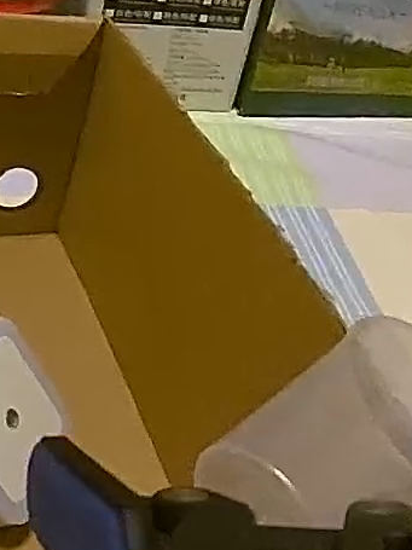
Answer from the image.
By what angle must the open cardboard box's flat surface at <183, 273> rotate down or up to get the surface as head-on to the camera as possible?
Turn it 6° up.
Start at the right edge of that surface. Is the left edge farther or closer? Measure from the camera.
Farther.
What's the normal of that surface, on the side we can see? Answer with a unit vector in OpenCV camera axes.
x=-0.86, y=0.05, z=-0.50
